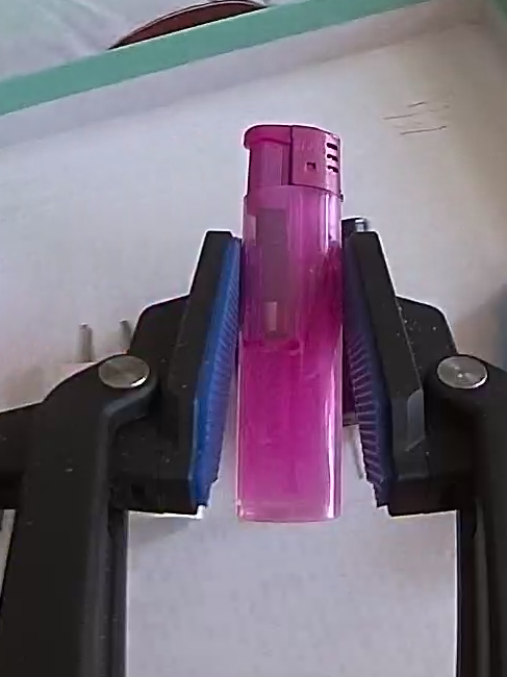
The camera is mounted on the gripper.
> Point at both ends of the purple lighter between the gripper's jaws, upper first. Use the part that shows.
(285, 125) and (291, 522)
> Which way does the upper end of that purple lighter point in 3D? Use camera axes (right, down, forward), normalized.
(0.00, -1.00, 0.03)
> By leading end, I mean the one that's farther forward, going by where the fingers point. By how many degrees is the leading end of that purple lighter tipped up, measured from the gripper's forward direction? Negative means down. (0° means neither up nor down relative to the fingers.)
51
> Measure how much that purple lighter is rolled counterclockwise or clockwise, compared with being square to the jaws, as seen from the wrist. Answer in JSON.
{"direction": "counterclockwise", "degrees": 1}
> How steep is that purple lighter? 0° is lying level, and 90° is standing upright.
17 degrees
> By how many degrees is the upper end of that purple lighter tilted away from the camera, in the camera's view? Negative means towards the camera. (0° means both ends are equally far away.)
3
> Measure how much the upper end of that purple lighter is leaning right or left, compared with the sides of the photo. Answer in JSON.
{"direction": "left", "degrees": 1}
